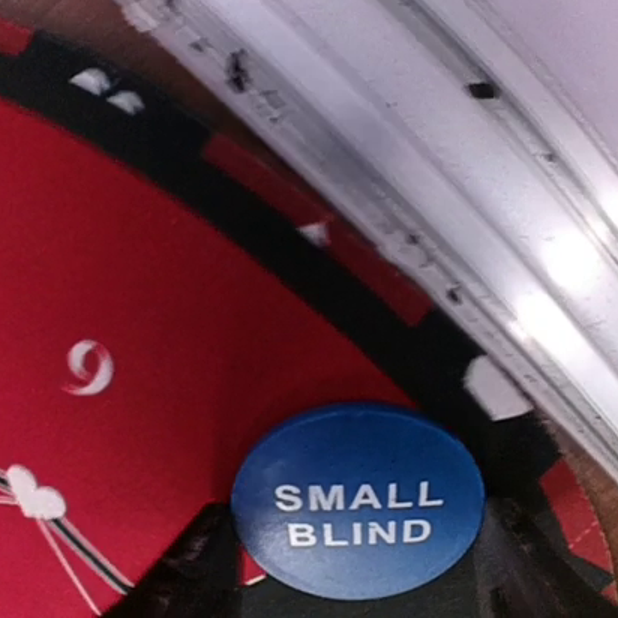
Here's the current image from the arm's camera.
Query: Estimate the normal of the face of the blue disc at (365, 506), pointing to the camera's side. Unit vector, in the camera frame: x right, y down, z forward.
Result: (-0.08, 0.25, -0.97)
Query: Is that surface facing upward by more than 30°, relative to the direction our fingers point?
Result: no
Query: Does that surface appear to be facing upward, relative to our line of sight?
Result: no
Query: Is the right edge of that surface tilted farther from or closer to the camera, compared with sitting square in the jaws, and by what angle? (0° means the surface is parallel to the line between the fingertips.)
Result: 0°
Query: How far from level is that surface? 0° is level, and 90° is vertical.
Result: 4°
